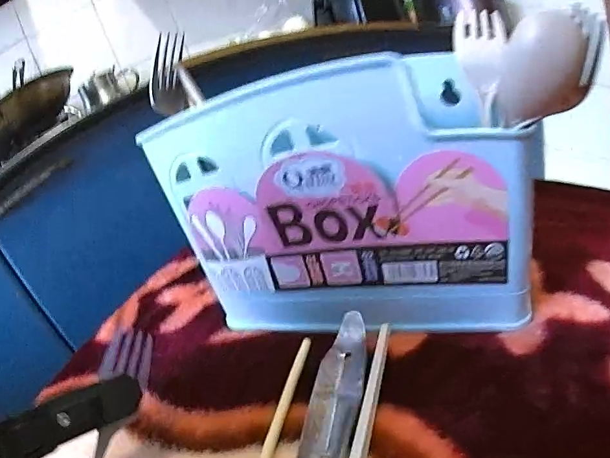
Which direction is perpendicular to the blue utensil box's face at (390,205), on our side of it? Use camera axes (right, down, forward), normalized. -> [-0.28, 0.43, -0.86]
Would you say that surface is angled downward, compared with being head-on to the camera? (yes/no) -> yes
